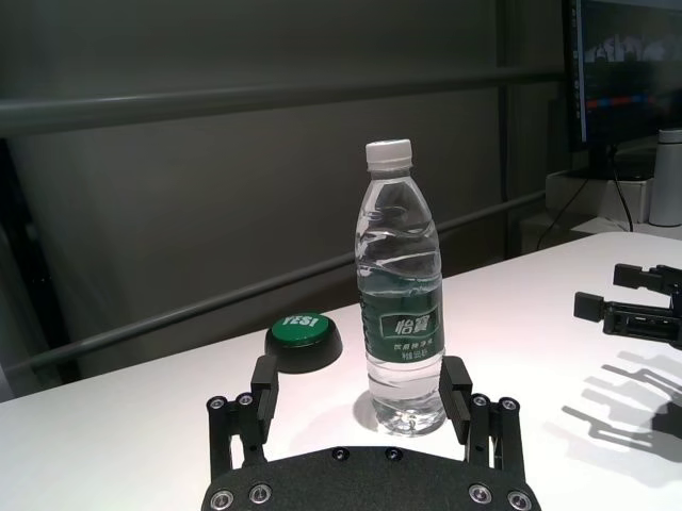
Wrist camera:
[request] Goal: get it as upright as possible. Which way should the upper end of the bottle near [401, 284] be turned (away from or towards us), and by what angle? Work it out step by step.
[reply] Ends: upper [391, 140]; lower [411, 435]
Axis, lower to upper (right, down, forward): x=-0.09, y=-0.98, z=-0.17
Up: x=-0.11, y=-0.95, z=-0.31
Result: turn it 8° towards us
